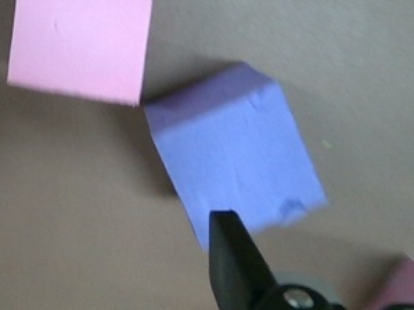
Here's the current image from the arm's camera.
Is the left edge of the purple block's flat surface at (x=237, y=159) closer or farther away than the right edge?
closer
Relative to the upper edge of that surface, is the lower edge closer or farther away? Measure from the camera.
farther away
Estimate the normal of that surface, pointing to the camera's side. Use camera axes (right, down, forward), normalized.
x=0.18, y=0.29, z=-0.94
